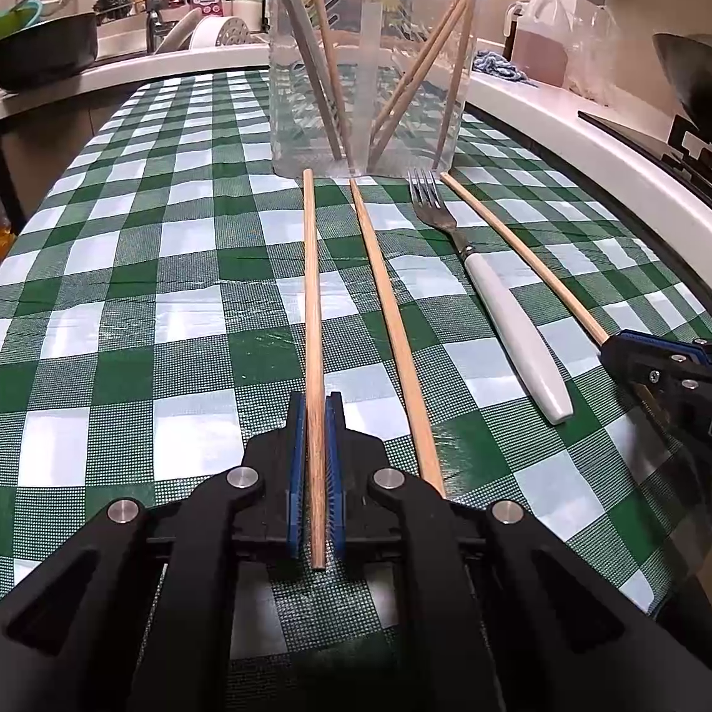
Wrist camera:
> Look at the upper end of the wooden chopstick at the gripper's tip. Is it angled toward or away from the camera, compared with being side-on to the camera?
away from the camera
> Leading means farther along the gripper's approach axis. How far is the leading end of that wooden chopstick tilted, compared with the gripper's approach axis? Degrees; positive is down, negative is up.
-27
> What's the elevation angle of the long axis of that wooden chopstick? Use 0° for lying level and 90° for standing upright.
2 deg
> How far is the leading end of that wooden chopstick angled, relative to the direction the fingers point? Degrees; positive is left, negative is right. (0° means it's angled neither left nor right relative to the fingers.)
1
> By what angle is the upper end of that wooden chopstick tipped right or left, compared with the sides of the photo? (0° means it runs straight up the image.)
left by 2 deg
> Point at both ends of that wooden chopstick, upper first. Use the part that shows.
(309, 168) and (320, 569)
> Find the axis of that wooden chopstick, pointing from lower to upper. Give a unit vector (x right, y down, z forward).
x=-0.10, y=-0.76, z=0.64
